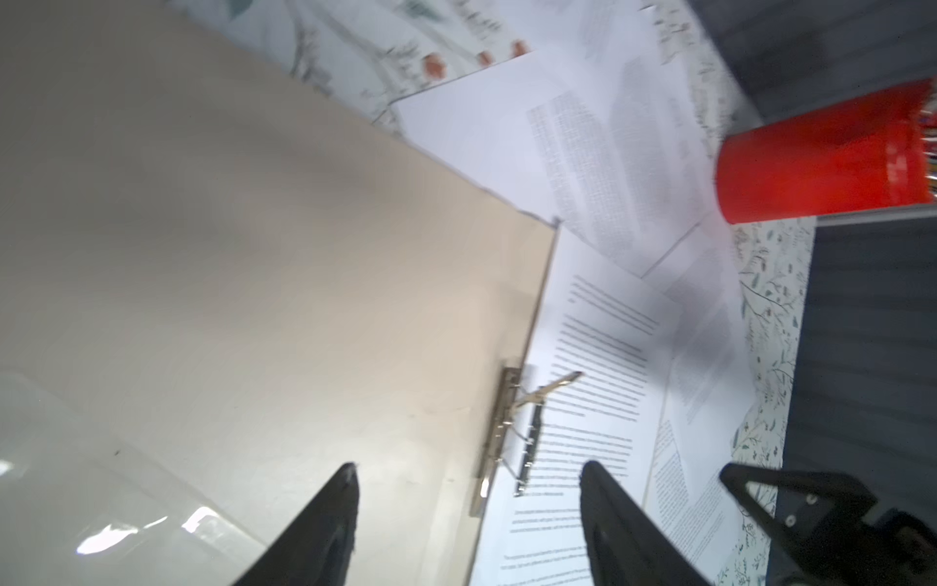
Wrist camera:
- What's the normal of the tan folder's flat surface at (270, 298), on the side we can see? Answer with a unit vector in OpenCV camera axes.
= x=0.52, y=0.04, z=-0.85
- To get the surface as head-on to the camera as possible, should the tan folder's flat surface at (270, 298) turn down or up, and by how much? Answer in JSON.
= {"turn": "up", "degrees": 3}
